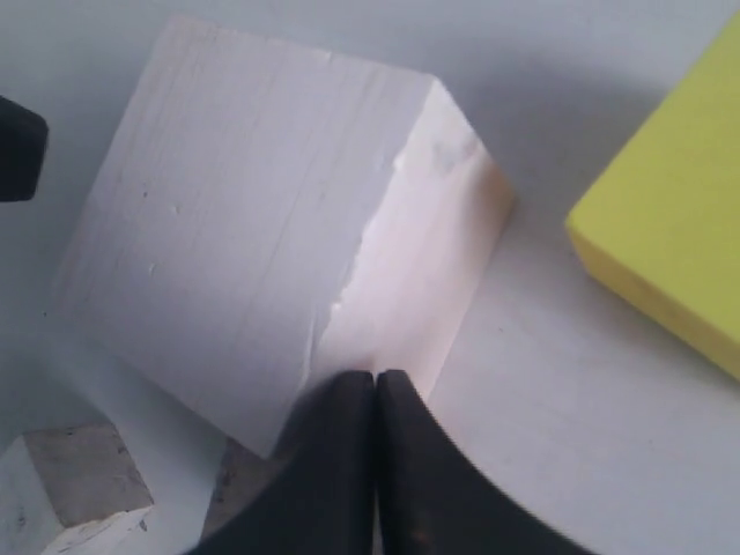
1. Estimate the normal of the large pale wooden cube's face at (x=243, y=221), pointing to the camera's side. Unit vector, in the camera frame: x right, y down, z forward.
(-0.39, -0.14, -0.91)
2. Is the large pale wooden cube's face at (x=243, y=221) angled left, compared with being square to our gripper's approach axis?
Yes.
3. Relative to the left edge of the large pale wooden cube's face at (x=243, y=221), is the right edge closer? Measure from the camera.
Yes.
